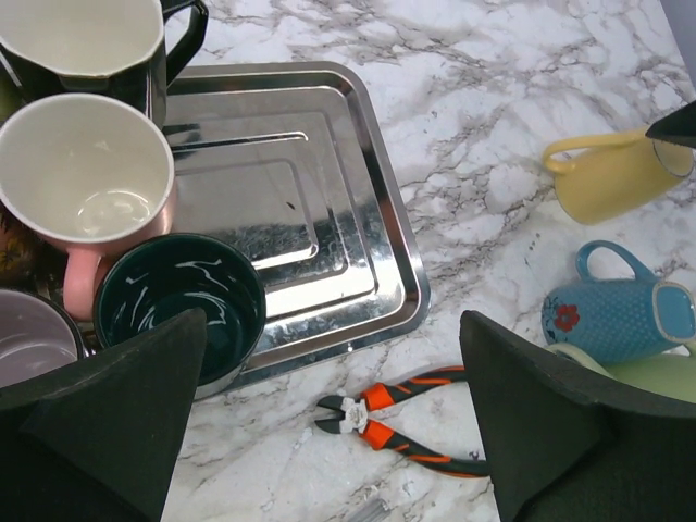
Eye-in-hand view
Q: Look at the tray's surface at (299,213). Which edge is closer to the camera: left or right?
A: the left edge
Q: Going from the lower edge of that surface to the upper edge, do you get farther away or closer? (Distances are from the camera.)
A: farther away
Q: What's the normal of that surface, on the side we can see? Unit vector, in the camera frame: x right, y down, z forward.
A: (0.32, -0.23, -0.92)
